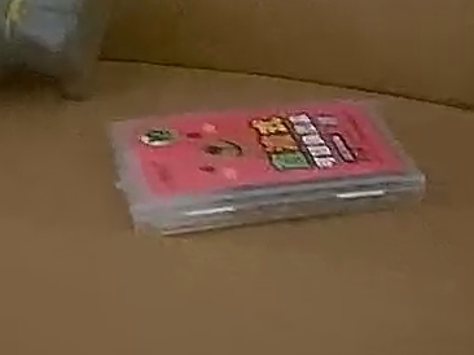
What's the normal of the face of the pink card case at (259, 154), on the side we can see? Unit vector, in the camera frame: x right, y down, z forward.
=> x=0.01, y=-0.83, z=-0.56
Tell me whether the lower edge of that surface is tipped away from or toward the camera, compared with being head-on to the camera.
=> toward
